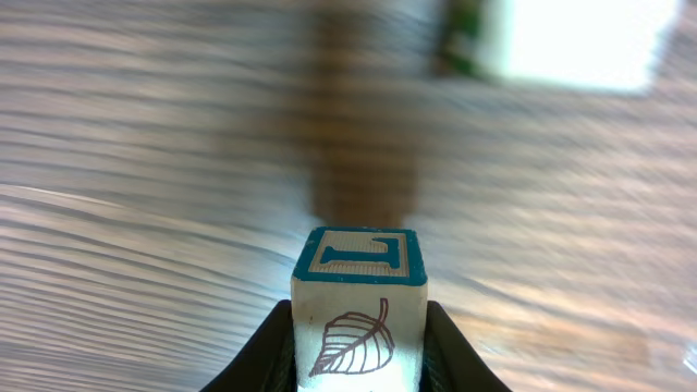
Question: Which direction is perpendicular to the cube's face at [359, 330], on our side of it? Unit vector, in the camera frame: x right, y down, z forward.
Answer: x=-0.04, y=0.22, z=-0.97

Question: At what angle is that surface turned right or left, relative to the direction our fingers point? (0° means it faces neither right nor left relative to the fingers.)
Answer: 2 degrees left.

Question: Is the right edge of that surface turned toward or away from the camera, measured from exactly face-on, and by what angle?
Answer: 1 degree toward the camera.

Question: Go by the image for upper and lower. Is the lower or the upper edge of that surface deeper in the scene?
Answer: The lower edge.

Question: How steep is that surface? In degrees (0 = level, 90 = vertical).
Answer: 10 degrees.

